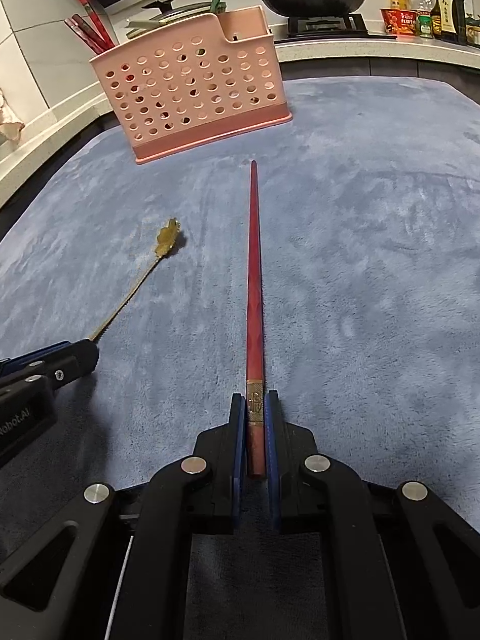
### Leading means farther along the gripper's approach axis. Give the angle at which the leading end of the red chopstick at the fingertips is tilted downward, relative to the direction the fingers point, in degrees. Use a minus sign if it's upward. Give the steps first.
Ends: upper 253,161; lower 255,477
Axis, lower to upper (right, down, forward): x=0.02, y=-0.80, z=0.60
Fingers: x=0.05, y=-0.24, z=0.97
Result: -40

